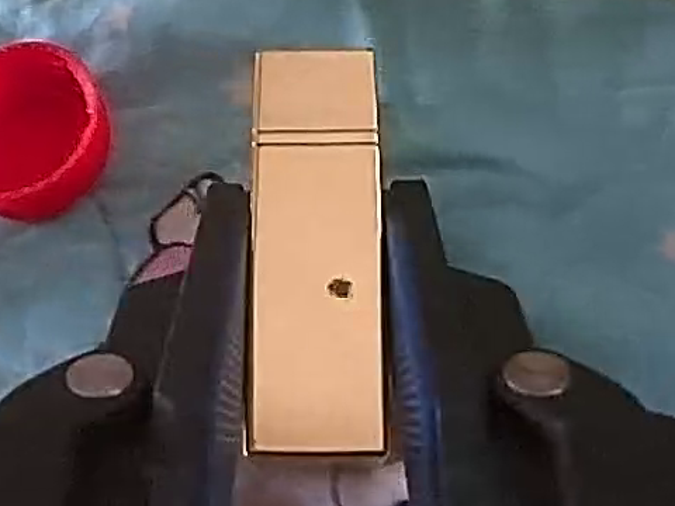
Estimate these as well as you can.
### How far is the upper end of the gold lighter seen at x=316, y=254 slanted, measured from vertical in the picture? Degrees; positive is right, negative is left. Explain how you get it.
Ends: upper x=321, y=48; lower x=311, y=459
Result: 1

